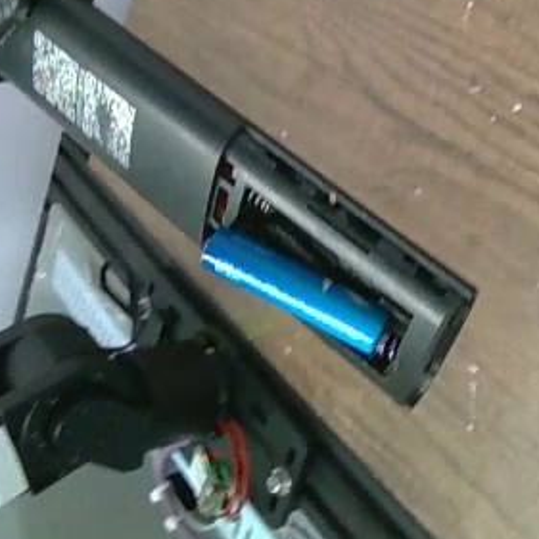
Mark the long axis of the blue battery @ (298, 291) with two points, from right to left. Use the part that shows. (390, 340) and (207, 241)
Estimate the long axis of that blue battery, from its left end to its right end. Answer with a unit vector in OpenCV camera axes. x=0.84, y=0.46, z=-0.28
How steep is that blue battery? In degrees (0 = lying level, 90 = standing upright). 26°.
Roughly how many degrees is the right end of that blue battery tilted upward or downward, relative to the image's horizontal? Downward by 28°.
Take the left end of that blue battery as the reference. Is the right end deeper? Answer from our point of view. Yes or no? No.
